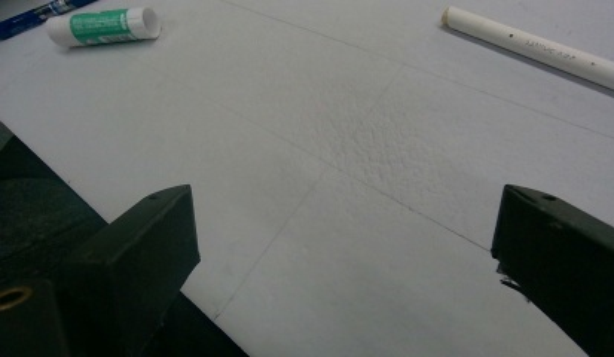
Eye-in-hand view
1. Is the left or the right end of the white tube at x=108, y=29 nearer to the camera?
right
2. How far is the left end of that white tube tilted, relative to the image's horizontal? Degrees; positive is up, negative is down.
-4
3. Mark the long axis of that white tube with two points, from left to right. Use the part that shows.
x=47, y=32 and x=160, y=25
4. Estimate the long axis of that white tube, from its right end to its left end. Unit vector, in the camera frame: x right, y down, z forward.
(-0.98, -0.01, 0.17)
